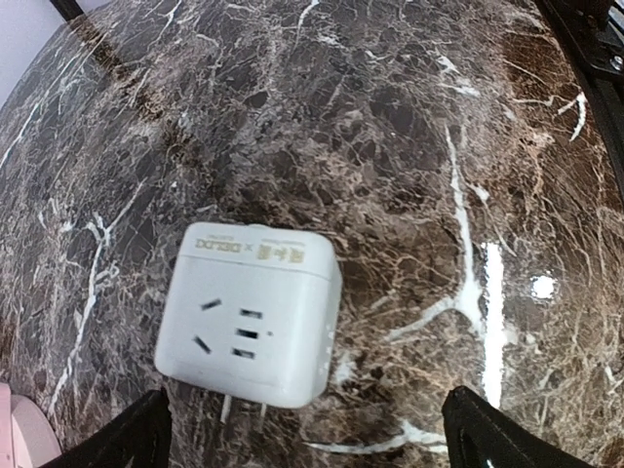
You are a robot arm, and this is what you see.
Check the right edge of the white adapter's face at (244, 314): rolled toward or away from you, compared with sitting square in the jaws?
Toward me

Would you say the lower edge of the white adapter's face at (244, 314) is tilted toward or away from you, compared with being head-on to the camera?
Toward me

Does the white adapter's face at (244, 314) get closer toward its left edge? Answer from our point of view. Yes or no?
No

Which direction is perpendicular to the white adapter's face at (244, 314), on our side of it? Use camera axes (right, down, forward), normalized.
[-0.16, -0.35, -0.92]

